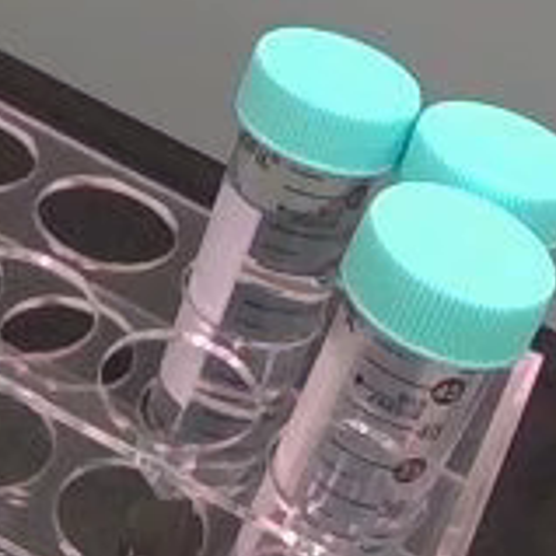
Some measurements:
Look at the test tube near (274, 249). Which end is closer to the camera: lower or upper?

Upper

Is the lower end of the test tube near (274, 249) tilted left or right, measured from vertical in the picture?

Left

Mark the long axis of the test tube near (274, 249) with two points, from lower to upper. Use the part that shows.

(193, 471) and (352, 38)

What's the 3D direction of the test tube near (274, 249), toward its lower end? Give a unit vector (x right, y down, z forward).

x=-0.29, y=0.78, z=0.56

